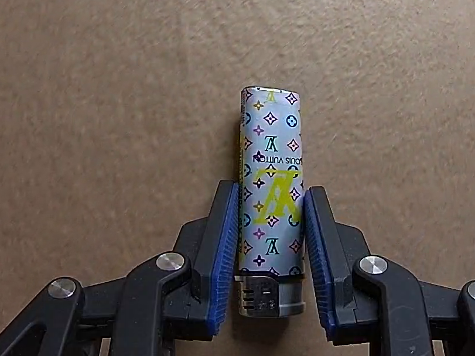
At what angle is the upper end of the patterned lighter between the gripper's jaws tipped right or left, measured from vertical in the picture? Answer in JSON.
{"direction": "none", "degrees": 0}
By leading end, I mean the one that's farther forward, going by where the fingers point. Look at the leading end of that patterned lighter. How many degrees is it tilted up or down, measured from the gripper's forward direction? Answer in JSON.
{"direction": "up", "degrees": 49}
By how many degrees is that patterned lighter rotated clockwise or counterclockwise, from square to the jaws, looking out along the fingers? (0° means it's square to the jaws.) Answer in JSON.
{"direction": "clockwise", "degrees": 1}
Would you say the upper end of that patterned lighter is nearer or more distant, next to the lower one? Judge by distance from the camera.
More distant.
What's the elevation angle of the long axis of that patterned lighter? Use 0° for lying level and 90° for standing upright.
3 degrees.
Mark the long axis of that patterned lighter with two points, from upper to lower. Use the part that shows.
(272, 87) and (271, 317)
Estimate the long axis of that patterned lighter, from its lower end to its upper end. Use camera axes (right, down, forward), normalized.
(0.04, -0.98, 0.22)
